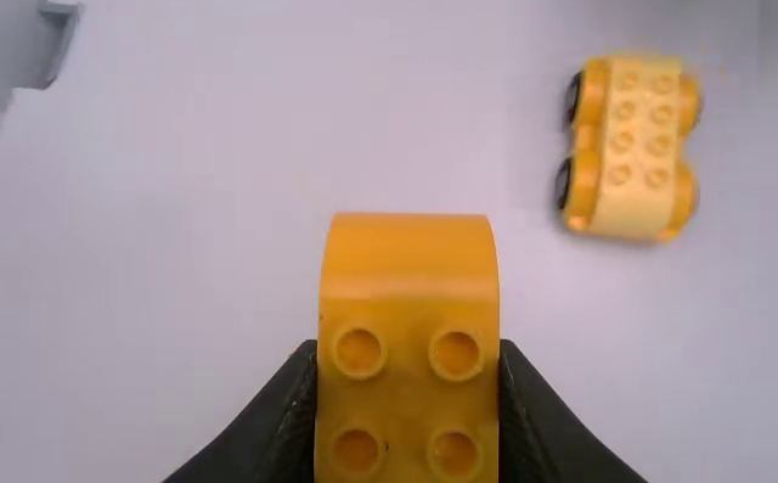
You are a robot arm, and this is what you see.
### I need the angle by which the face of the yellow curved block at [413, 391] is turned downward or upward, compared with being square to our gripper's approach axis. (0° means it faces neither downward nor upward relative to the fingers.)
up by 35 degrees

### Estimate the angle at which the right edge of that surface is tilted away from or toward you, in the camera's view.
0 degrees

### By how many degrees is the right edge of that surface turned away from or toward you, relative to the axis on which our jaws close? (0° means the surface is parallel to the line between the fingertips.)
toward by 1 degree

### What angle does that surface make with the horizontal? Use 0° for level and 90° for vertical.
9 degrees

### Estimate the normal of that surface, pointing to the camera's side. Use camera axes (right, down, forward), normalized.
(-0.04, -0.05, -1.00)

